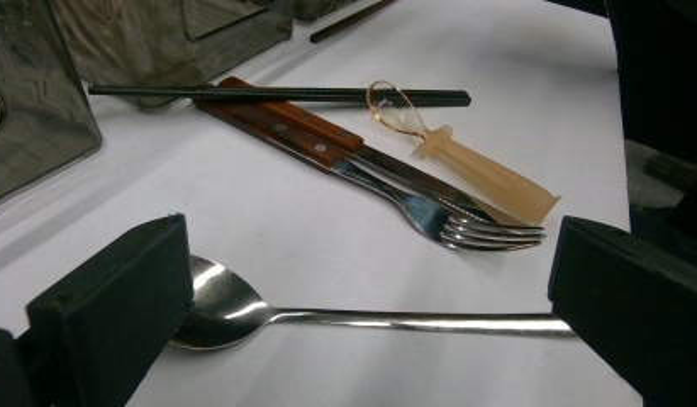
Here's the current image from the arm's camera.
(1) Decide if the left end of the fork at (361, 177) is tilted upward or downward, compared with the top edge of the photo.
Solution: up
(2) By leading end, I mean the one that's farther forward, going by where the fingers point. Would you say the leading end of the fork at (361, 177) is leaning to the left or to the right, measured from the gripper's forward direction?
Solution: left
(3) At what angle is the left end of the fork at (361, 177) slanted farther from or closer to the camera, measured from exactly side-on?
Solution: farther by 17°
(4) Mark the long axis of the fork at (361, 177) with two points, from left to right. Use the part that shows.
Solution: (199, 88) and (526, 267)
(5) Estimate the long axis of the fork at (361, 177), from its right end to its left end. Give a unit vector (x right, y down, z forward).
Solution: [-0.84, -0.49, 0.23]
